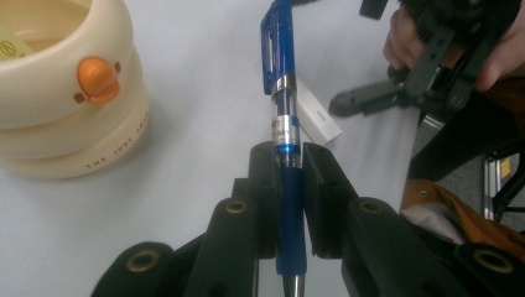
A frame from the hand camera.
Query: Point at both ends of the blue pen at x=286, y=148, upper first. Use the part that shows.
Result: x=274, y=0 and x=298, y=296
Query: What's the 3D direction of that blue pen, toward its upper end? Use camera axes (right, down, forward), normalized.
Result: x=-0.05, y=-0.96, z=0.28
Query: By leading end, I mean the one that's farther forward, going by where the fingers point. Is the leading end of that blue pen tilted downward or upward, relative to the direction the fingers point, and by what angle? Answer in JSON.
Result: {"direction": "up", "degrees": 56}
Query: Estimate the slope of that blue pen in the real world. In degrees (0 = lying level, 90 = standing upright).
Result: 8 degrees
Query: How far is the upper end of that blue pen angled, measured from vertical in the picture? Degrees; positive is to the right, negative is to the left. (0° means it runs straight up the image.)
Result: -5
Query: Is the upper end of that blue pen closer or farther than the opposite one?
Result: farther
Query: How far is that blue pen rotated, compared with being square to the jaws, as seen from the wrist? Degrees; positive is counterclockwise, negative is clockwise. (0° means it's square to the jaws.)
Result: 4
